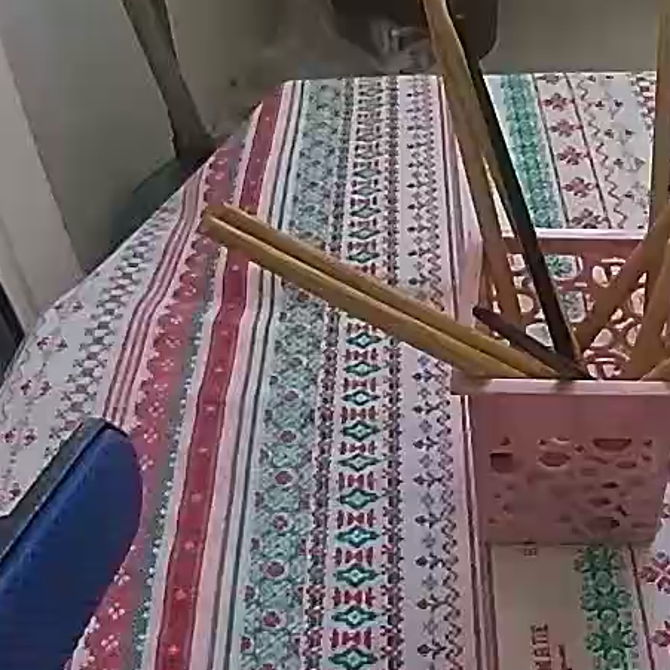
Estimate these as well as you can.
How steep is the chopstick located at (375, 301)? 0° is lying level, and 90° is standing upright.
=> 53°.
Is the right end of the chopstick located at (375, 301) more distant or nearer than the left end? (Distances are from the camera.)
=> More distant.
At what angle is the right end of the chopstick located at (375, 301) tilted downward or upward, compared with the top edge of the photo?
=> 27° down.
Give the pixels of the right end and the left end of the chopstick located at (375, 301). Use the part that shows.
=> (546, 385) and (207, 213)
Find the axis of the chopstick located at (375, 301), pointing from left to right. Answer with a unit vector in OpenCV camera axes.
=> x=0.62, y=0.27, z=0.74
